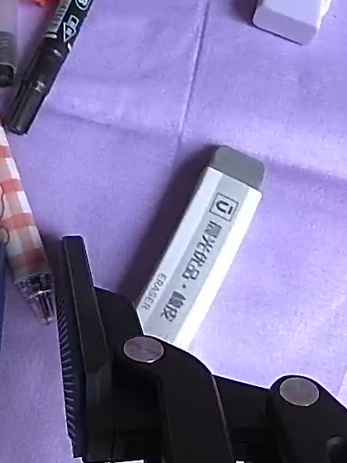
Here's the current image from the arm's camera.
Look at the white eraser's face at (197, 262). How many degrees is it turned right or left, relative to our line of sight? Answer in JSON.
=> {"direction": "right", "degrees": 9}
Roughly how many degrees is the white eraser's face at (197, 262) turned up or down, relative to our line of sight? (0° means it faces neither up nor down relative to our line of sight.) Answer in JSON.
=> {"direction": "up", "degrees": 5}
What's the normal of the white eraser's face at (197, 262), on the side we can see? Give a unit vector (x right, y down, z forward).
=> [0.12, -0.15, -0.98]
